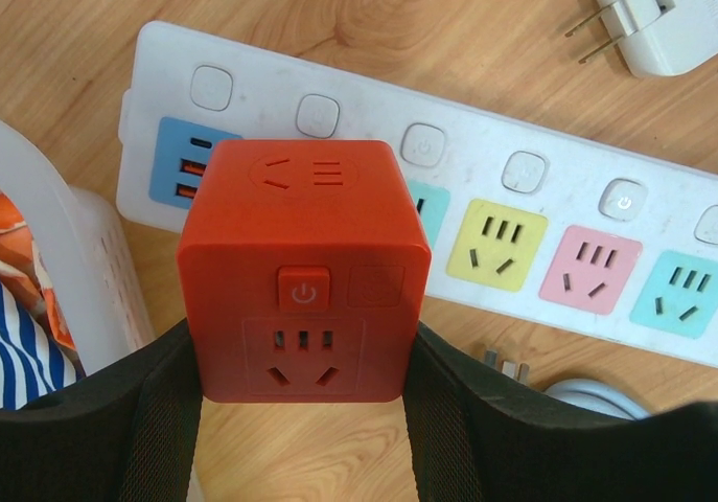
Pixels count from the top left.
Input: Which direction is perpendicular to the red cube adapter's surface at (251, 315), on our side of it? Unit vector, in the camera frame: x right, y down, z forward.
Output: (0.13, 0.55, -0.82)
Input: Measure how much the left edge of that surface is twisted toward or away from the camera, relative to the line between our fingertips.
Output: toward the camera by 3 degrees
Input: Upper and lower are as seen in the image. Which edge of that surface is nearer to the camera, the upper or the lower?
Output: the upper edge
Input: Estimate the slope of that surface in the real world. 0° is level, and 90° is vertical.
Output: 17 degrees
